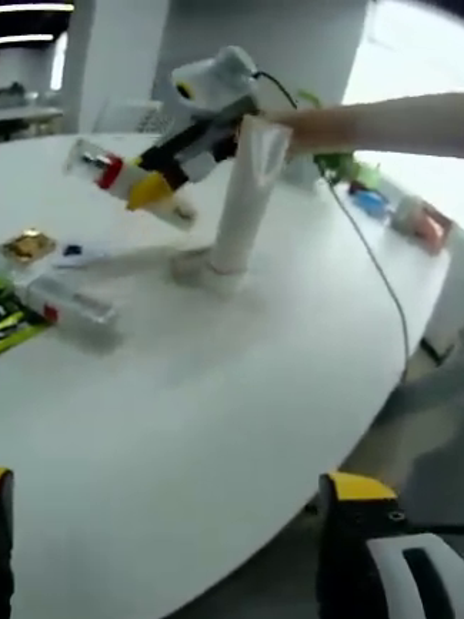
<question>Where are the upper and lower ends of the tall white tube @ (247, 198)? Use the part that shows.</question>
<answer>(268, 120) and (224, 276)</answer>
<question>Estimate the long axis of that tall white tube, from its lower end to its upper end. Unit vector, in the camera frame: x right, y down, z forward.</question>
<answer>(0.28, -0.77, -0.58)</answer>
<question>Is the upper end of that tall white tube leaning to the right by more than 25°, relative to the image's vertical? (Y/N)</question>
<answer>N</answer>
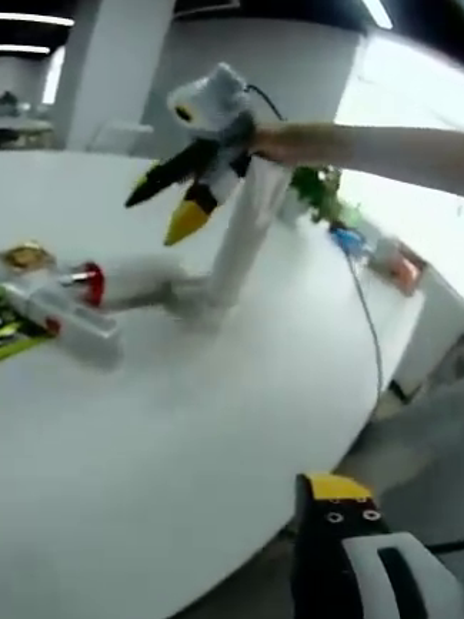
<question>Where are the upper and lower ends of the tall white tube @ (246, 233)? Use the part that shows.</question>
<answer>(276, 161) and (213, 305)</answer>
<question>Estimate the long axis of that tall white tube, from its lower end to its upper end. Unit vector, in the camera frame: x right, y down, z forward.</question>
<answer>(0.43, -0.79, -0.44)</answer>
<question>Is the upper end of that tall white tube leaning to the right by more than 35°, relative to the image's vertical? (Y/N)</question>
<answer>N</answer>
